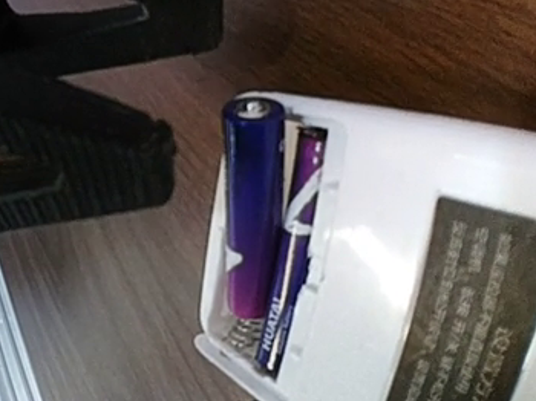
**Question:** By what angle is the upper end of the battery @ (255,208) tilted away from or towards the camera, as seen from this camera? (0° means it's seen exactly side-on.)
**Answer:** 30 degrees towards the camera

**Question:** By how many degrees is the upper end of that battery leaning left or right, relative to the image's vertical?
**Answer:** 2 degrees right

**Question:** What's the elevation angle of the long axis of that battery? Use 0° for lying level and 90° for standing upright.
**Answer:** 16 degrees

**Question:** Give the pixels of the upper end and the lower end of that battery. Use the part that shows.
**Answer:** (256,98) and (249,318)

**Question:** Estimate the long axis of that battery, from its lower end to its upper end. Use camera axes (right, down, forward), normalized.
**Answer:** [0.03, -0.88, -0.47]

